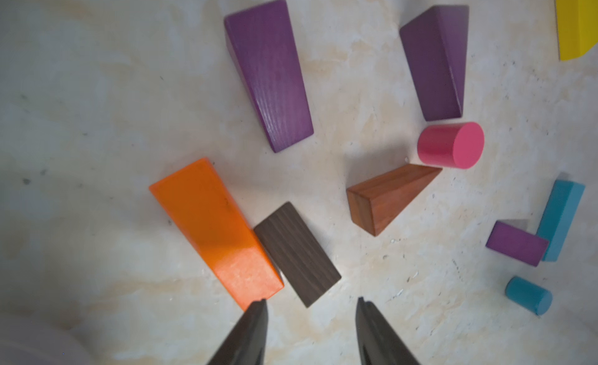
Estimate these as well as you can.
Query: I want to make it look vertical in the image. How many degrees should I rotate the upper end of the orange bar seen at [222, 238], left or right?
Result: Turn it right by 32°.
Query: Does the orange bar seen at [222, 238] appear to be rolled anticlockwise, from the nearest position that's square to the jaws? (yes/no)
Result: Yes.
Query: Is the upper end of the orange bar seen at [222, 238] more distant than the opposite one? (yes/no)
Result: No.
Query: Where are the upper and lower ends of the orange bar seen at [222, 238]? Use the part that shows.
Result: [180, 169] and [263, 305]
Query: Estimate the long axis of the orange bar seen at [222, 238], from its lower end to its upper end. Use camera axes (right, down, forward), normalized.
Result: (-0.39, -0.87, -0.30)
